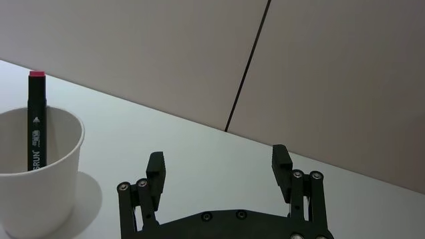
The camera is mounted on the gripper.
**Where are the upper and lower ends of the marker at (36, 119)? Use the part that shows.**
(37, 71) and (36, 169)

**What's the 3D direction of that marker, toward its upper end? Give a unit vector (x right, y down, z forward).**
x=0.03, y=-0.98, z=-0.17

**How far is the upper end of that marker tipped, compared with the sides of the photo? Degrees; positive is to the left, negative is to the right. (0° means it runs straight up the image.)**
-1

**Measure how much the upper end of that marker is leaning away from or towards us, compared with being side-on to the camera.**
towards by 9 degrees

